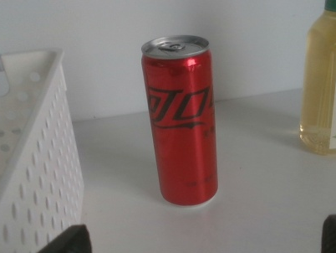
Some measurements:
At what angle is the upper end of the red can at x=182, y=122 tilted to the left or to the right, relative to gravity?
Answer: 0 degrees.
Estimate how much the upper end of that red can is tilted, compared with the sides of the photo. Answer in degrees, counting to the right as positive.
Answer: -5
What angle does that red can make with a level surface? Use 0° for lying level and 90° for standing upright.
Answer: 87 degrees.
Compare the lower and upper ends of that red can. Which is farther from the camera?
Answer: Lower.
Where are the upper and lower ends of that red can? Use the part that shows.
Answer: x=174, y=35 and x=189, y=205
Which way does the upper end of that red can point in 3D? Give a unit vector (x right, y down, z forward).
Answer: x=-0.10, y=-0.87, z=-0.49
